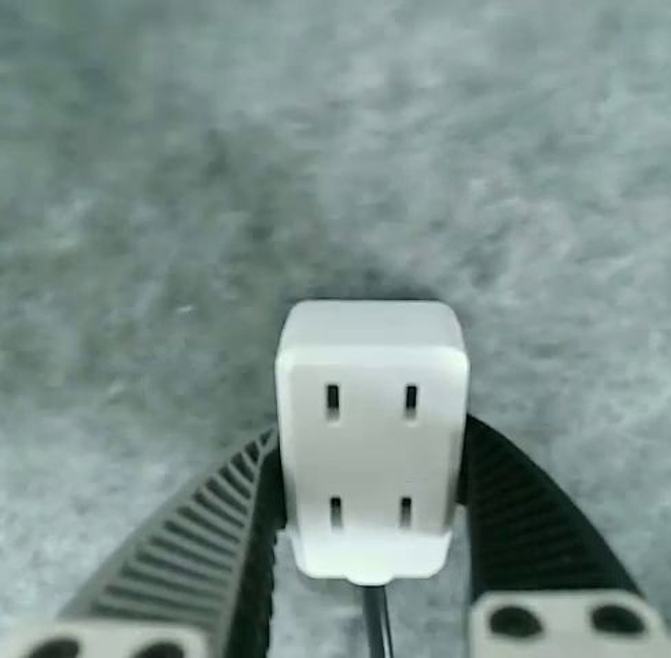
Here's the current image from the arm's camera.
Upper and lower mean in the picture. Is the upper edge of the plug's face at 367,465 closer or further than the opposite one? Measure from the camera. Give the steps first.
Normal (right, down, forward): [-0.03, 0.45, -0.89]
Result: closer
